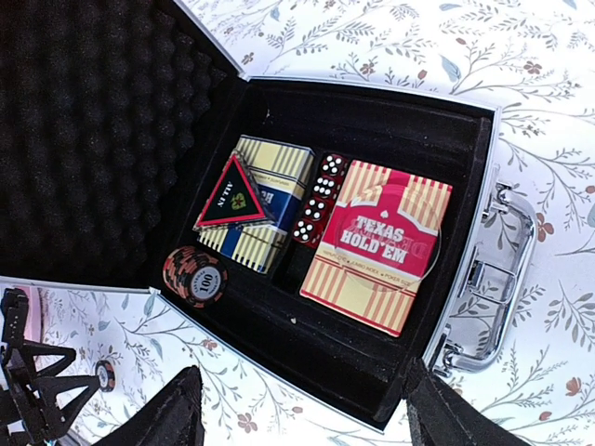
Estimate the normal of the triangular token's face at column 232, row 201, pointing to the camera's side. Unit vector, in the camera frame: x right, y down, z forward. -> x=-0.43, y=-0.24, z=-0.87
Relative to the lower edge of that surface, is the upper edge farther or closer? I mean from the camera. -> Farther.
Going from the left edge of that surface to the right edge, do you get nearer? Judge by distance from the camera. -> Yep.
